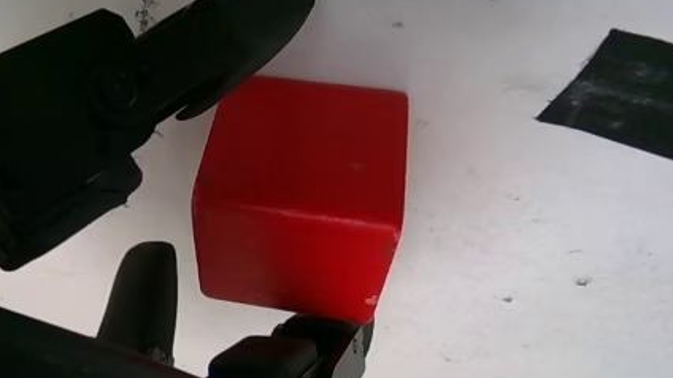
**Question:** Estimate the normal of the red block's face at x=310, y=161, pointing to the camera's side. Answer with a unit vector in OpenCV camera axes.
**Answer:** x=0.17, y=-0.67, z=-0.72

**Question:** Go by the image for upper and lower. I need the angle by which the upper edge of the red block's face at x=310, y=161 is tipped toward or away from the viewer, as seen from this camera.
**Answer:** 45 deg away

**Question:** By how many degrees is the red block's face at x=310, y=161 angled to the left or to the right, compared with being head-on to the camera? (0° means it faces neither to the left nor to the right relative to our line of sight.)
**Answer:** 11 deg right

